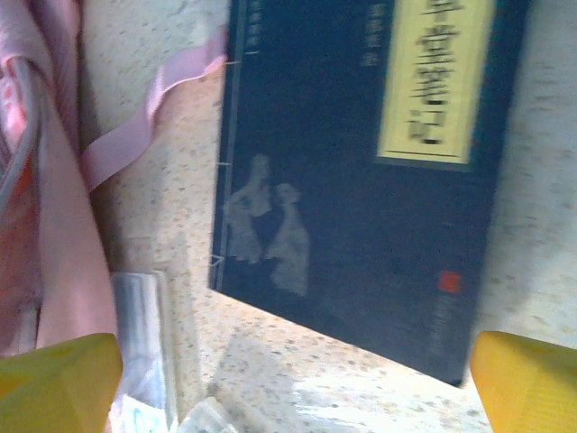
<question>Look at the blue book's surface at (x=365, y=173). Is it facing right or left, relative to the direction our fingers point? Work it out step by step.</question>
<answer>Normal (right, down, forward): [-0.59, 0.07, -0.80]
Fingers: [0.01, -0.43, 0.90]
Result: left</answer>
